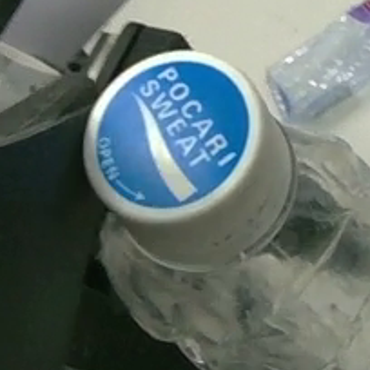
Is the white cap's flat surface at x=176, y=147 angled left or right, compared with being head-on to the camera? Left.
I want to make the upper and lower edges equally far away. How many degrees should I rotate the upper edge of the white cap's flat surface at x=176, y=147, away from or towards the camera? Turn it 15 degrees towards the camera.
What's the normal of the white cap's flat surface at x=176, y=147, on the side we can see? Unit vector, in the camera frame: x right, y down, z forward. [-0.27, -0.20, -0.94]
